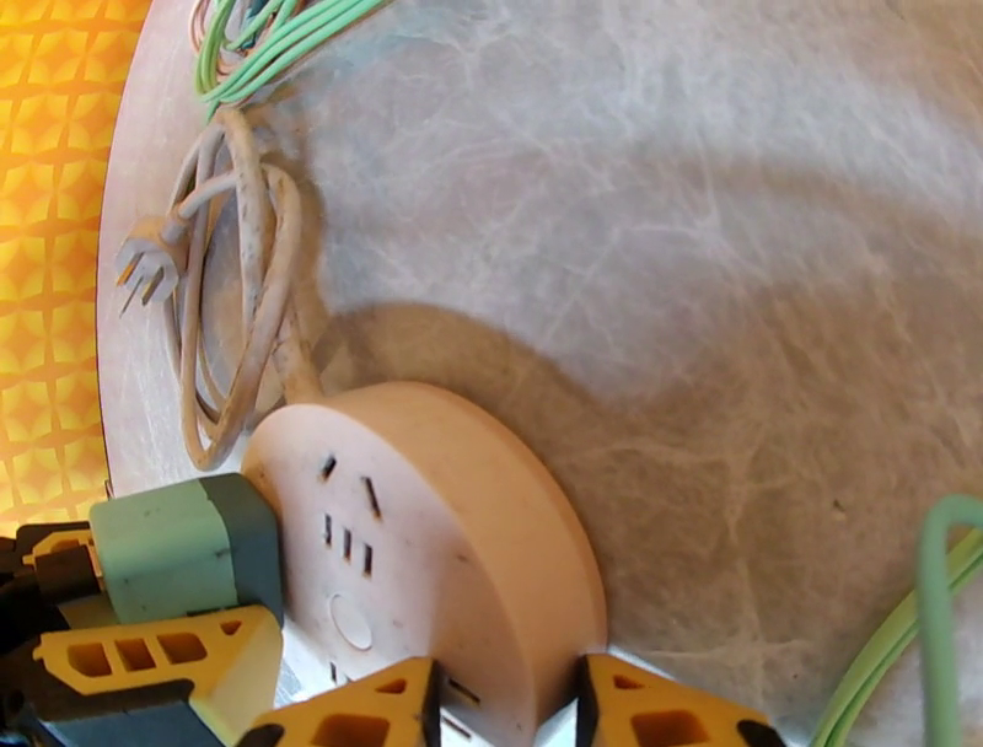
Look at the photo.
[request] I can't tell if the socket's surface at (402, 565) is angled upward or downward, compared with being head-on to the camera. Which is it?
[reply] downward
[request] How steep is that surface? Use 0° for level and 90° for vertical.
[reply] 3 degrees
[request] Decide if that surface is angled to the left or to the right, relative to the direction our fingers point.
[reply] to the left
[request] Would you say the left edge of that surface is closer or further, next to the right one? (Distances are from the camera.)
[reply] further
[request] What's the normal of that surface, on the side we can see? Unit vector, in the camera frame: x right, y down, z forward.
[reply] [-0.56, 0.09, -0.82]
